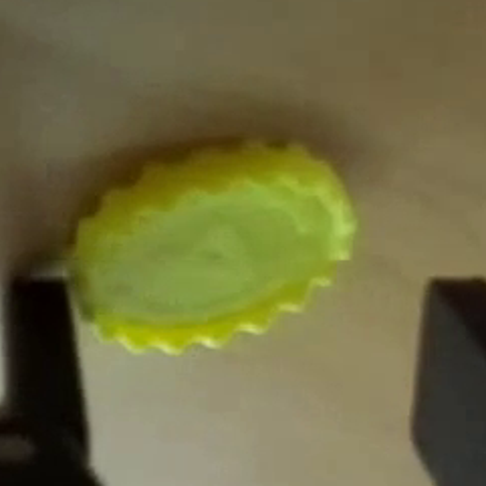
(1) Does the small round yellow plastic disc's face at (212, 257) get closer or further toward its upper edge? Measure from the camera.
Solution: Closer.
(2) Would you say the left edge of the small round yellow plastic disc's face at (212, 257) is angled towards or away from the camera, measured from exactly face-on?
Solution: Towards.
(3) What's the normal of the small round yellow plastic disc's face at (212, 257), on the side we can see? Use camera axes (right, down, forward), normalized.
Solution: x=0.31, y=0.78, z=-0.54
